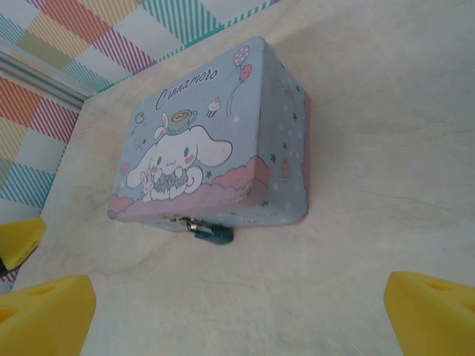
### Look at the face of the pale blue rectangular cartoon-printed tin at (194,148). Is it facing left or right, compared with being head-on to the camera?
left

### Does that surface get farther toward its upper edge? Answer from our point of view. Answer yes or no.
yes

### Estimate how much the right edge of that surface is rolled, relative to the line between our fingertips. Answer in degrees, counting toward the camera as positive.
39

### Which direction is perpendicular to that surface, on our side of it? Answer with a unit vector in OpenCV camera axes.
x=-0.63, y=-0.32, z=-0.71

